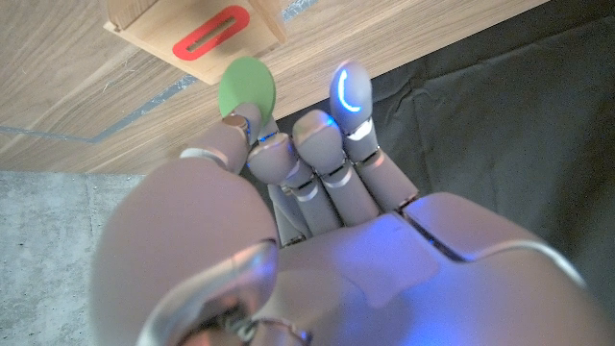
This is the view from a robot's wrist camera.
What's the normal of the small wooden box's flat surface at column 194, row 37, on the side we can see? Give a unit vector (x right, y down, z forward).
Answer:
[0.25, 0.96, -0.15]
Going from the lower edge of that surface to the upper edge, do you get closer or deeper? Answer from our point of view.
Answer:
Closer
